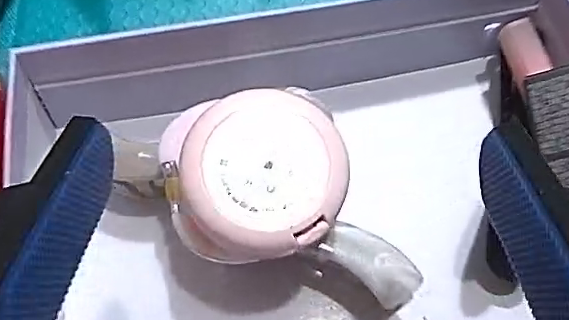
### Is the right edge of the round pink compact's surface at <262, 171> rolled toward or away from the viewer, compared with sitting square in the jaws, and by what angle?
away by 5 degrees

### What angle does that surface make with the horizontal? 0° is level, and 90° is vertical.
12 degrees

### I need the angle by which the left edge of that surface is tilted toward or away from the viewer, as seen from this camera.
toward by 4 degrees

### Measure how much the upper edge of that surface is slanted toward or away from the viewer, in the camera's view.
away by 11 degrees

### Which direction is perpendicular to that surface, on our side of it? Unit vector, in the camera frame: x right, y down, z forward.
x=0.10, y=-0.21, z=-0.97

